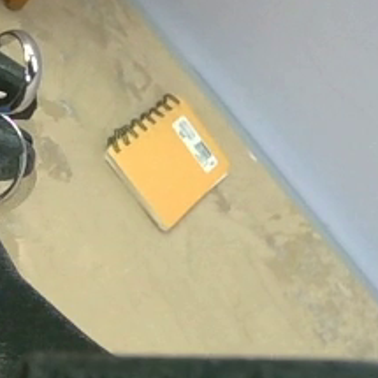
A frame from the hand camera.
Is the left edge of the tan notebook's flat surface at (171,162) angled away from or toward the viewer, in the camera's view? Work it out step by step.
Normal (right, down, forward): [0.64, -0.30, -0.71]
Result: Toward
